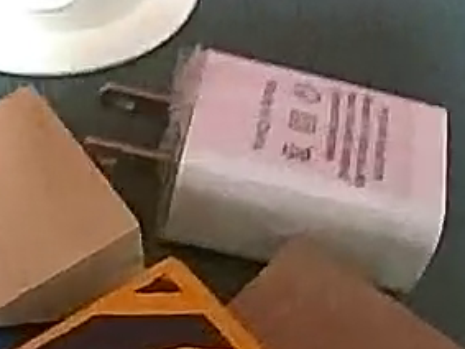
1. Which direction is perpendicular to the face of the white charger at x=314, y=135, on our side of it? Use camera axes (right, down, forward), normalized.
(0.17, -0.60, -0.78)
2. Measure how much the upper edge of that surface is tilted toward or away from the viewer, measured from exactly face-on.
40° away
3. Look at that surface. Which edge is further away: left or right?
right
